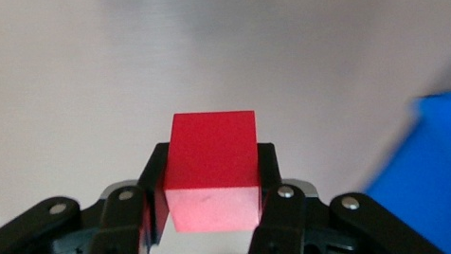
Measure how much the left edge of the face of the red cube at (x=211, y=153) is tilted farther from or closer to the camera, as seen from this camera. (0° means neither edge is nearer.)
farther from the camera by 5 degrees
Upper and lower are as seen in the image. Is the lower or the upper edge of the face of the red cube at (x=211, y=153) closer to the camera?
the lower edge
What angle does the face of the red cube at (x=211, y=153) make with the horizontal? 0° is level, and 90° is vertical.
87 degrees
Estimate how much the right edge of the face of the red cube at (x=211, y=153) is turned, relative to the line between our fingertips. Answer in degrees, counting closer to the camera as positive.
1
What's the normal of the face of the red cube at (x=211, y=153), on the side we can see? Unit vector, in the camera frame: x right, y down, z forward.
(-0.05, -0.62, -0.79)
